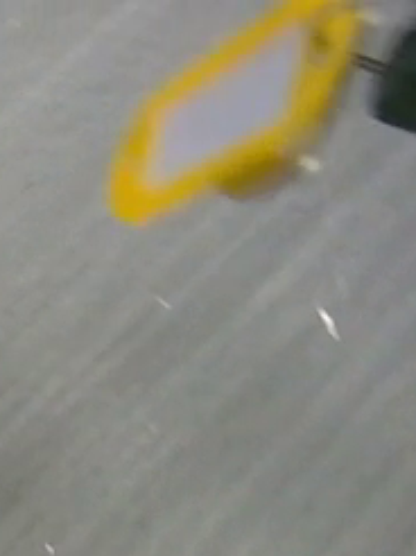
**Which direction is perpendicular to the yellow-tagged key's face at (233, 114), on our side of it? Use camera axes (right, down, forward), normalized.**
(-0.75, -0.33, -0.58)

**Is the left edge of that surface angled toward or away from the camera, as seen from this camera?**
Away

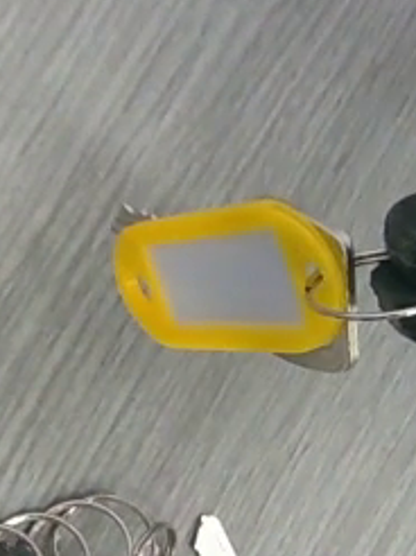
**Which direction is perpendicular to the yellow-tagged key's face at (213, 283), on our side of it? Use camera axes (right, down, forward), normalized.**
(-0.74, 0.36, -0.57)

